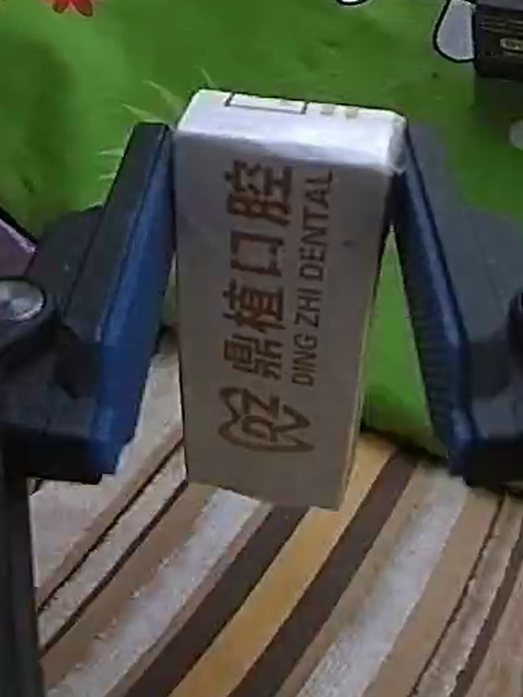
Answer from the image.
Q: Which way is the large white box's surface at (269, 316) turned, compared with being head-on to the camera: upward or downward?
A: down
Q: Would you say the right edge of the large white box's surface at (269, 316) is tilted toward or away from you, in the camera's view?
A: toward
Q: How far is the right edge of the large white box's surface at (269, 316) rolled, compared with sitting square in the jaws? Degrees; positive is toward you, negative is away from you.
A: 18
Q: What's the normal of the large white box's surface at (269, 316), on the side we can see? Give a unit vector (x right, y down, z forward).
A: (-0.34, 0.64, -0.69)
